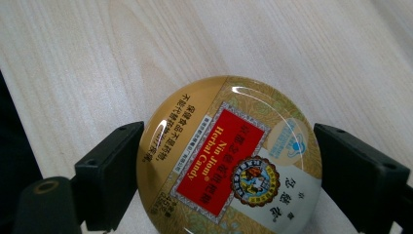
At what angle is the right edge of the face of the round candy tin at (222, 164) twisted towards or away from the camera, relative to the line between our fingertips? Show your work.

Normal (right, down, forward): x=-0.02, y=-0.14, z=-0.99
Line between the fingertips: x=1.00, y=0.01, z=0.01
Result: 2 degrees towards the camera

